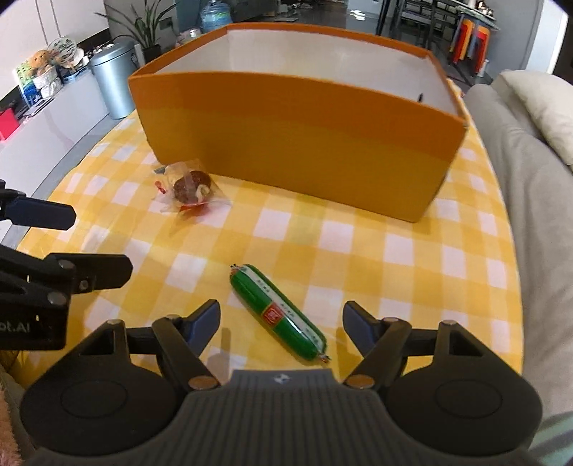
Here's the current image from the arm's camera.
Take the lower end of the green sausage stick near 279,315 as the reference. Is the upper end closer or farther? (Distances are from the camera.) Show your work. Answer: Ends: upper 232,265; lower 327,362
Axis, lower to upper (right, down, forward): x=-0.69, y=-0.61, z=0.40
Result: farther
